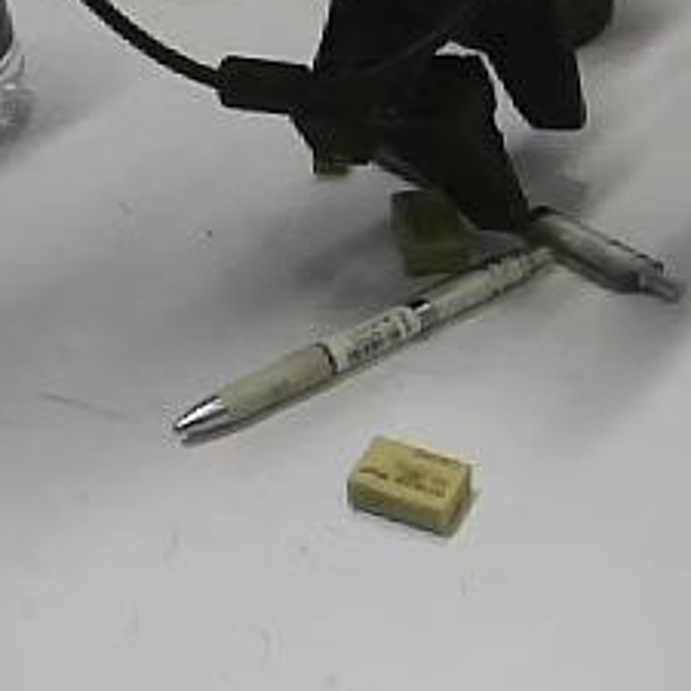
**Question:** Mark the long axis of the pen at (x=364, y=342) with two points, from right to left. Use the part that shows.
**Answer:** (x=549, y=252) and (x=176, y=433)

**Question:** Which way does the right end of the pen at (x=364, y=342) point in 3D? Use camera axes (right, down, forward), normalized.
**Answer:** [0.83, -0.41, 0.37]

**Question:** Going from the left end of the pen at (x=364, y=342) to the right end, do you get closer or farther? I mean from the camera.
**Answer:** Farther.

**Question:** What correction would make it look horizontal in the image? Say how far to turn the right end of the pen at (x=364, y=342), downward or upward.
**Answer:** Turn it 26 degrees downward.

